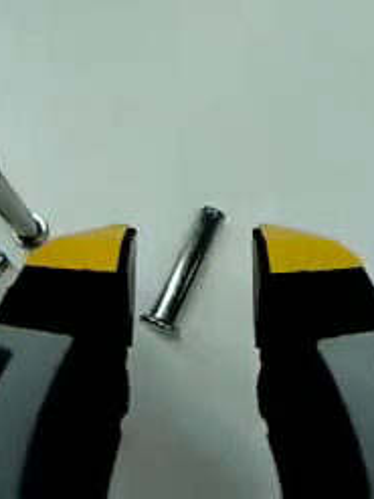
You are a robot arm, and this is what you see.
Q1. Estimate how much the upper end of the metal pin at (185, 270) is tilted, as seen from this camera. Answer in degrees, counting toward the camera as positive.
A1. -16

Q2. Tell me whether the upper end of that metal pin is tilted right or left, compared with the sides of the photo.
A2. right

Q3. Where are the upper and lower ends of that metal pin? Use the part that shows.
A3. (214, 208) and (156, 331)

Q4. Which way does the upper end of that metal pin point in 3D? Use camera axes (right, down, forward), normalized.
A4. [0.39, -0.86, 0.32]

